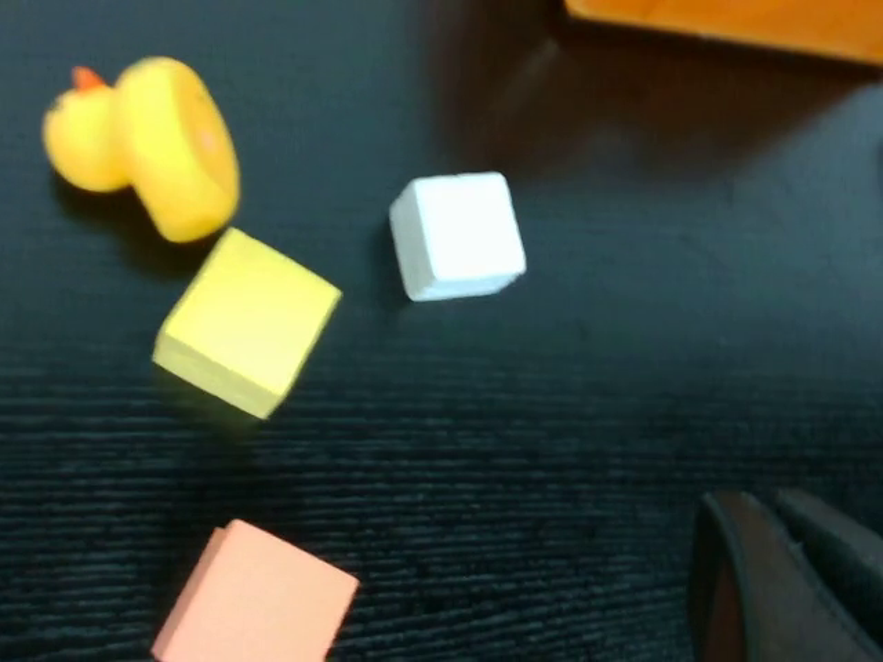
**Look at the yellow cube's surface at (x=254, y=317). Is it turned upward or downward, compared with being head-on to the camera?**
Up

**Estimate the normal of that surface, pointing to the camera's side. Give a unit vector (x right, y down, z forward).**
(0.35, -0.31, -0.88)

